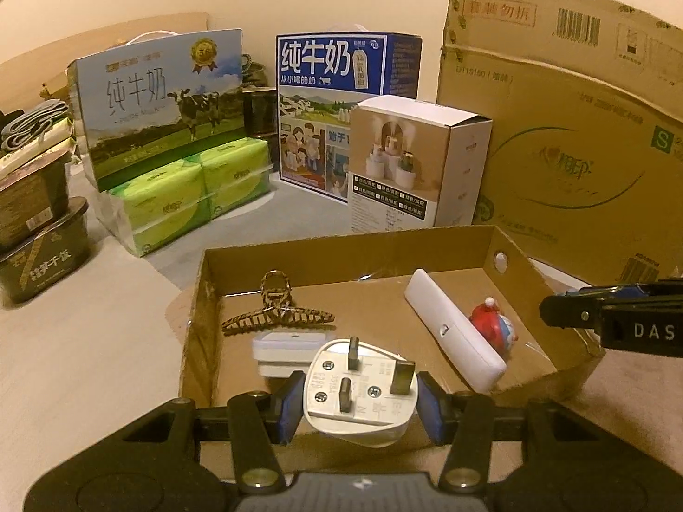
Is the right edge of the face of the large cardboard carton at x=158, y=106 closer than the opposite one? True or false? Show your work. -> Normal (right, down, forward): (0.76, 0.37, -0.53)
Result: false
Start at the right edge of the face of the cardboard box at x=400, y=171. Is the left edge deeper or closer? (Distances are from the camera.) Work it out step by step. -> Normal (right, down, forward): (-0.67, 0.41, -0.62)
Result: deeper
